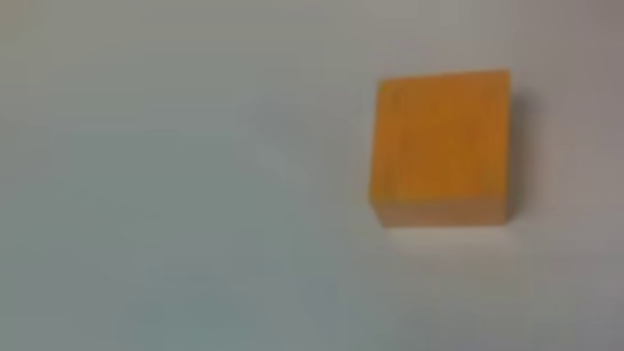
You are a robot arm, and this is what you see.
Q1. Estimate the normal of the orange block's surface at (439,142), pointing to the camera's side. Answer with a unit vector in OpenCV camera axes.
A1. [-0.14, -0.31, -0.94]

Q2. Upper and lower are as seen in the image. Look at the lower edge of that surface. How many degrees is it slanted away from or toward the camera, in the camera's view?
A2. 20 degrees toward

